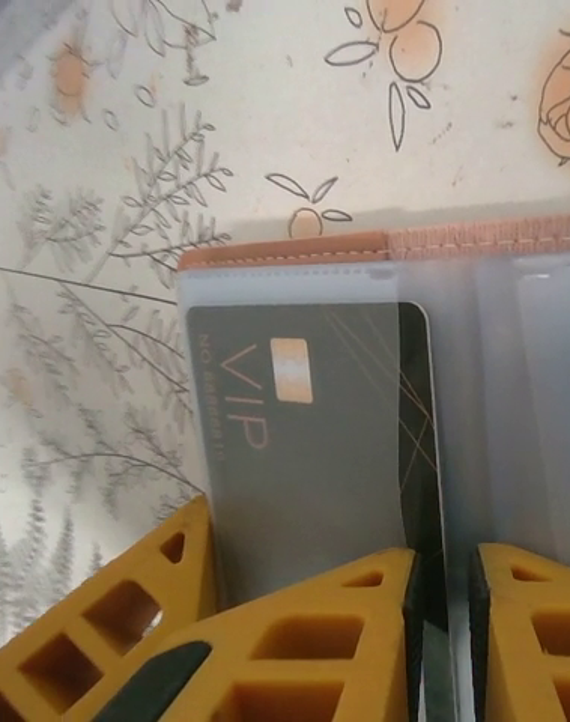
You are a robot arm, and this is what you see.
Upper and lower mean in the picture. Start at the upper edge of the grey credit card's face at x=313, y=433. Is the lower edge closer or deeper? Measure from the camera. Deeper
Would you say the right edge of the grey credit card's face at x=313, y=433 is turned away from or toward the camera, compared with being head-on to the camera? Toward
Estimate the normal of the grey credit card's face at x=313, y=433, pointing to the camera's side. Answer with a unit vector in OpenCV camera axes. [-0.69, 0.19, -0.70]
